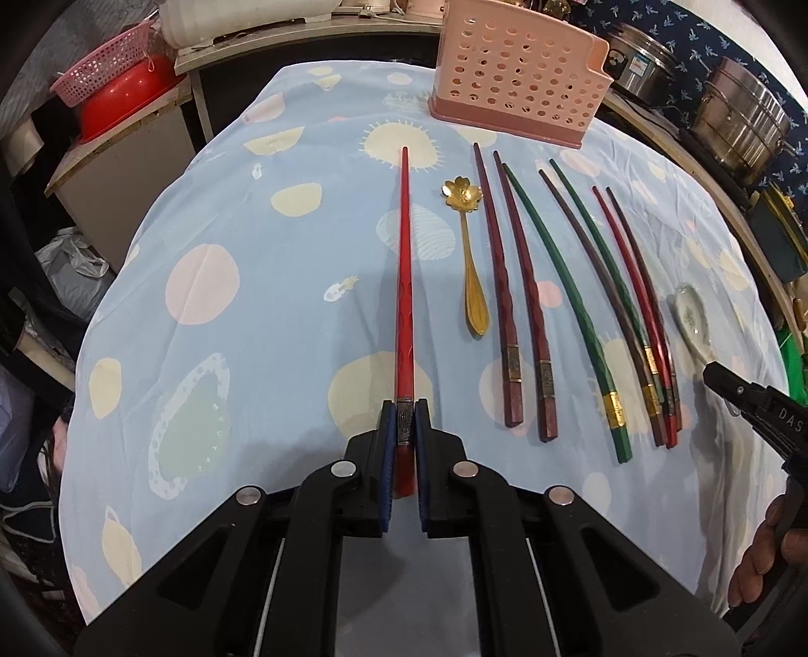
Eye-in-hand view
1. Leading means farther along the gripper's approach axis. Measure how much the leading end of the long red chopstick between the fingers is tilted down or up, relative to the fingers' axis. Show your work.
Ends: upper (405, 147); lower (404, 497)
Axis, lower to upper (right, down, forward): (0.00, -0.87, 0.50)
Fingers: (-0.01, -0.26, 0.96)
Result: up by 45°
